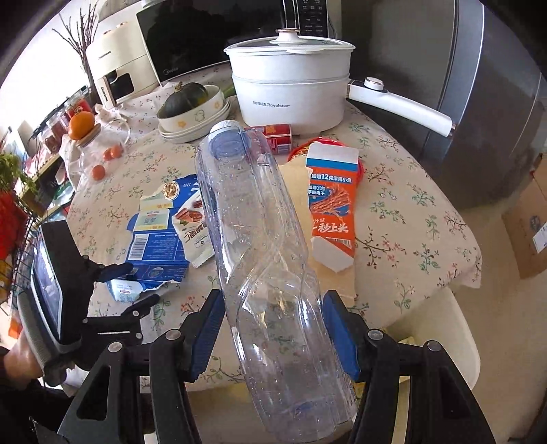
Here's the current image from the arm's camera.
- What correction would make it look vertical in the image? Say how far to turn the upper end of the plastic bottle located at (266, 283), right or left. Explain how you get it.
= Ends: upper (226, 120); lower (313, 440)
Result: Turn it 15° right.
